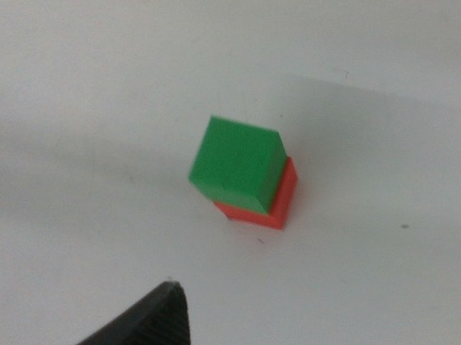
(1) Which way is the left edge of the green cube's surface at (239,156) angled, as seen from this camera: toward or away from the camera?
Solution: Away from the camera.
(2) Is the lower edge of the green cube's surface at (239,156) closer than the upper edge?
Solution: Yes.
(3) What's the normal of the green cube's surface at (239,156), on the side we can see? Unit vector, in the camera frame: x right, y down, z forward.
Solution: (-0.21, -0.29, -0.93)
